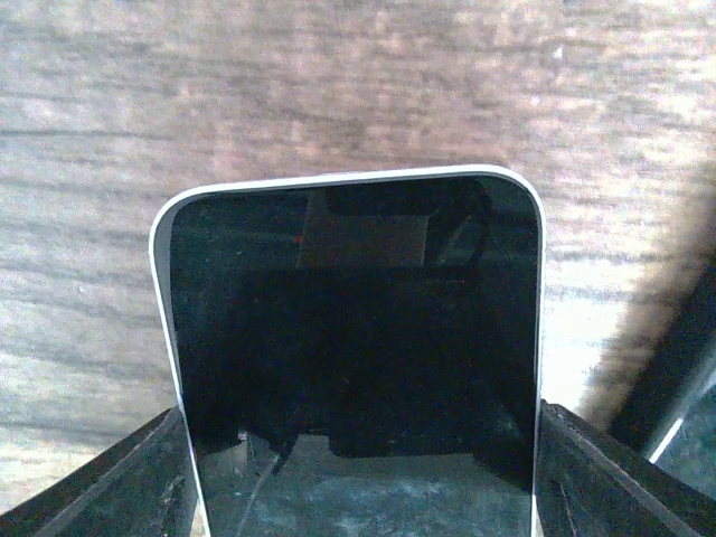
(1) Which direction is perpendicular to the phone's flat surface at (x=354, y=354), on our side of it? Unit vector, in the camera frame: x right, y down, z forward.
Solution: (-0.02, 0.23, -0.97)
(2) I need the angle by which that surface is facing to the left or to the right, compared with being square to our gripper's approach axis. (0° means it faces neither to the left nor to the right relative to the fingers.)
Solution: 0 deg
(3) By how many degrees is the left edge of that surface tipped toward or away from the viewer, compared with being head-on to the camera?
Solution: 2 deg away from the viewer
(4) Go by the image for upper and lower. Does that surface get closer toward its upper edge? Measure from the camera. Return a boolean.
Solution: true
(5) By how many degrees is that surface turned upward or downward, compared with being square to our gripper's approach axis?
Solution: 11 deg upward
